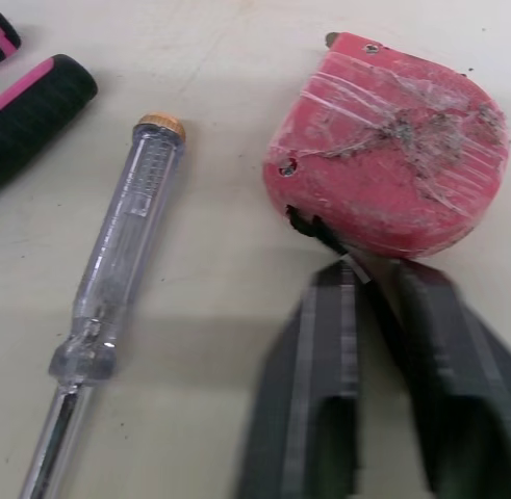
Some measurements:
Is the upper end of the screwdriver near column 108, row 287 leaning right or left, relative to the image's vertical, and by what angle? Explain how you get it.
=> Ends: upper column 169, row 115; lower column 33, row 498
Result: 20° right
